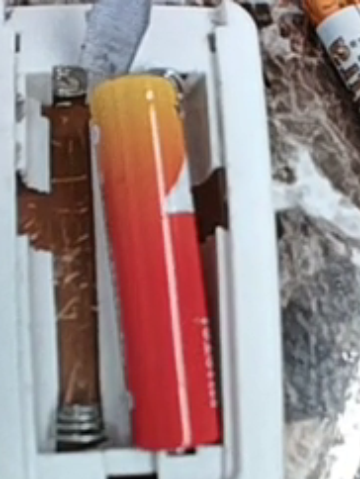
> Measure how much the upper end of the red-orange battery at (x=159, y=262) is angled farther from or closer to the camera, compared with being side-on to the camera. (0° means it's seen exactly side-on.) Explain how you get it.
Ends: upper (x=130, y=75); lower (x=184, y=450)
Axis, lower to upper (right, down, forward): [-0.14, -0.97, 0.19]
Result: farther by 10 deg
